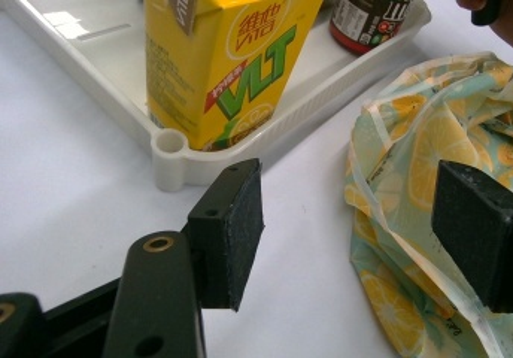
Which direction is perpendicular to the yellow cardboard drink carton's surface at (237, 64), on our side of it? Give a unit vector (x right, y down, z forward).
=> x=0.69, y=0.69, z=-0.22
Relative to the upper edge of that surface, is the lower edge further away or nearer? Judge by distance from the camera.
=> further away
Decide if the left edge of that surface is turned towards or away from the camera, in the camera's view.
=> towards
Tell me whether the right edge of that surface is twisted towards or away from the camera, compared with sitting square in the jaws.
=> away
